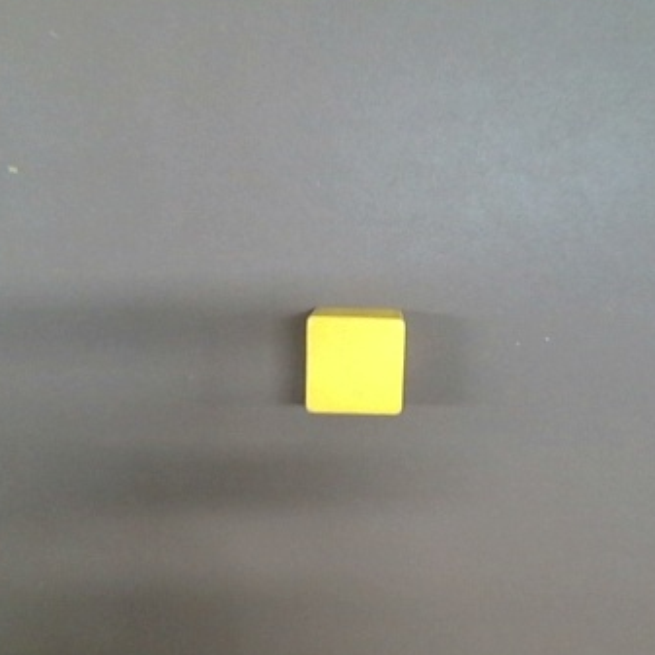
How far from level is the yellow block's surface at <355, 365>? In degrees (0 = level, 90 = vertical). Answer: 3°
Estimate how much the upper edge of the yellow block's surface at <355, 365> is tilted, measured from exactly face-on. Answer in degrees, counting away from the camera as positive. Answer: -9
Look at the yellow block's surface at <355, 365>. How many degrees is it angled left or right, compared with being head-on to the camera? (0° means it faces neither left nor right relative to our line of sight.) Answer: 5° left
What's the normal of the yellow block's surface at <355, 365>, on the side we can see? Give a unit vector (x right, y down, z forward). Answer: x=-0.12, y=0.10, z=-0.99
